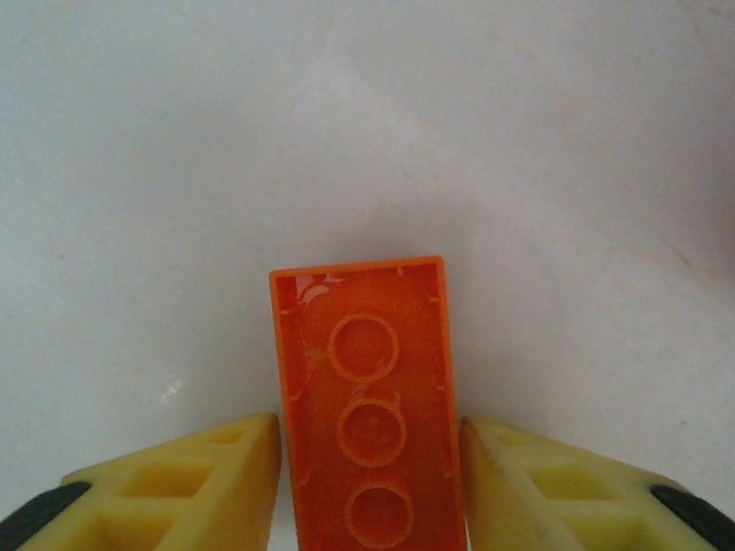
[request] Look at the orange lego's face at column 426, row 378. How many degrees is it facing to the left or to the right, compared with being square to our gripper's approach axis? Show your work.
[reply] Normal (right, down, forward): [-0.05, 0.03, -1.00]
Fingers: [0.01, -0.45, 0.89]
Result: left by 3 deg
